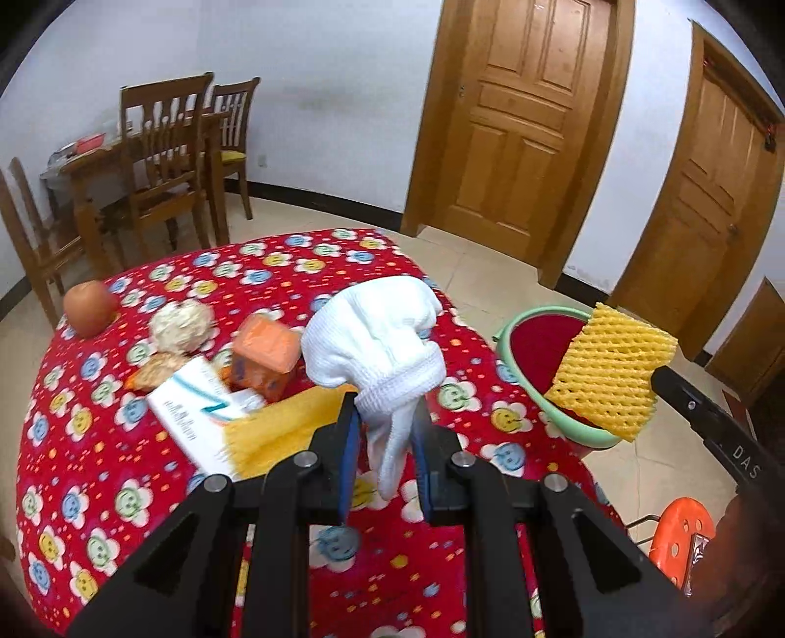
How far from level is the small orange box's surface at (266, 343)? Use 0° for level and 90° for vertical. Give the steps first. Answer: Normal (right, down, forward): [0.43, -0.67, -0.60]
Up: [0.13, -0.75, -0.64]
Result: 18 deg.
